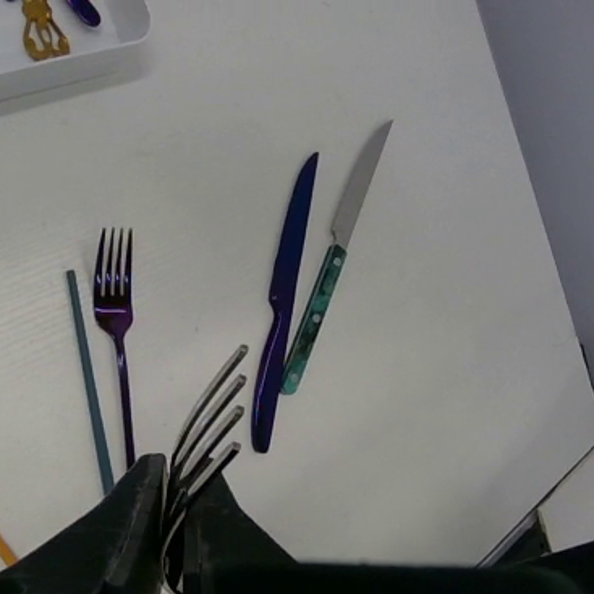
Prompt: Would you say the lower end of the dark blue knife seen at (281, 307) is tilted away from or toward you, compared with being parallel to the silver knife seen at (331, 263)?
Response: Away from me.

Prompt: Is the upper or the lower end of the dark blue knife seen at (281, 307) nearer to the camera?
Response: The lower end.

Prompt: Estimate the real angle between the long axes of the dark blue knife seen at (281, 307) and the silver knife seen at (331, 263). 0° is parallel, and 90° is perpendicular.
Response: 13 degrees.

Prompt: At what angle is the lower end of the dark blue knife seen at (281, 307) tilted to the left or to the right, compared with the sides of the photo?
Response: To the left by 10 degrees.

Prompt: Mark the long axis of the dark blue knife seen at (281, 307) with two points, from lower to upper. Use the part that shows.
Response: (257, 451) and (307, 153)

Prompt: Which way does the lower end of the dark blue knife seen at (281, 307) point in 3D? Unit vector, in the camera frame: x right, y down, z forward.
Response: [-0.15, 0.94, -0.31]

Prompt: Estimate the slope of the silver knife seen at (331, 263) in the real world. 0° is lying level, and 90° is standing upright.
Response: 2 degrees.

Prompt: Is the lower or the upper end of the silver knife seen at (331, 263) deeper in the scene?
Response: The upper end.

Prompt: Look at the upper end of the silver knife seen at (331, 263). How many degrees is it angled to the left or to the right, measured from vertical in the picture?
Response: To the right by 19 degrees.

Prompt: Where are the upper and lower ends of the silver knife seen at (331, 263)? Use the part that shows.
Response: (382, 118) and (286, 394)

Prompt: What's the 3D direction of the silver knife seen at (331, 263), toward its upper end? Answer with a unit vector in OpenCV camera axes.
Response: [0.29, -0.84, 0.45]

